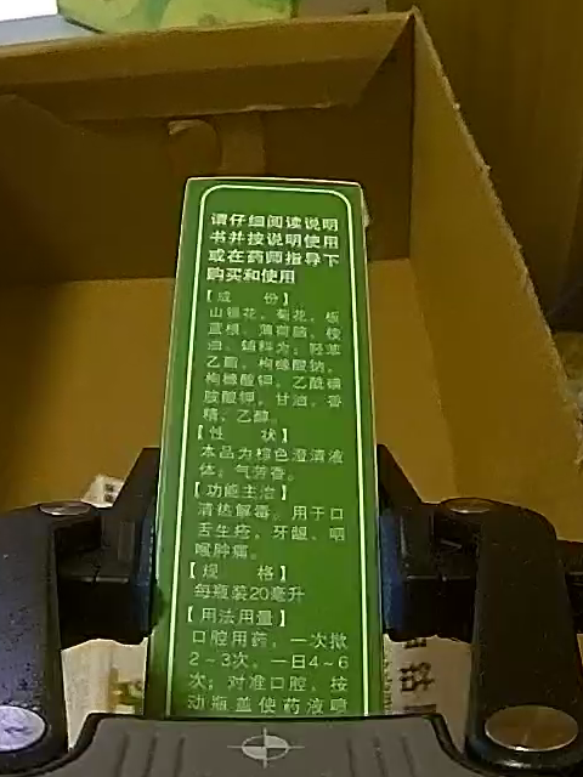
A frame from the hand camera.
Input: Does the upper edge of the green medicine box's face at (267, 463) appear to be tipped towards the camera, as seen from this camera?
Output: nope
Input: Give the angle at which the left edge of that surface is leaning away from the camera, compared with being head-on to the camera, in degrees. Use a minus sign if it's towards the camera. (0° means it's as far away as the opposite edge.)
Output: -2
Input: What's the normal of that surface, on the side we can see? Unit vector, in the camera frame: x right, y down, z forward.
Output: x=0.06, y=-0.47, z=-0.88
